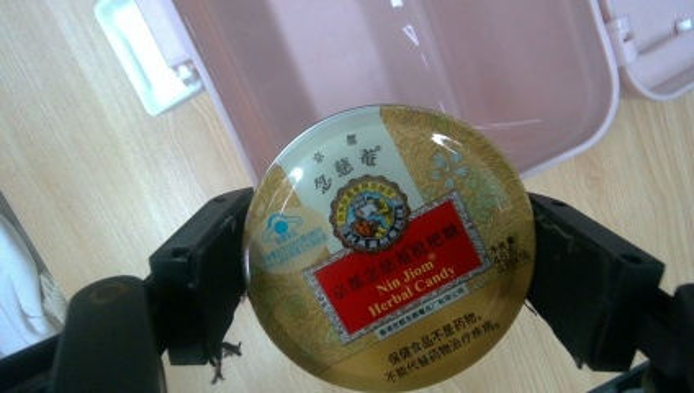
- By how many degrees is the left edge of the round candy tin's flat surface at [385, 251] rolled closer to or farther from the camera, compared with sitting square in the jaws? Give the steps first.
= Normal (right, down, forward): x=0.05, y=0.14, z=-0.99
Line between the fingertips: x=1.00, y=0.01, z=0.01
Result: 2° closer to the camera
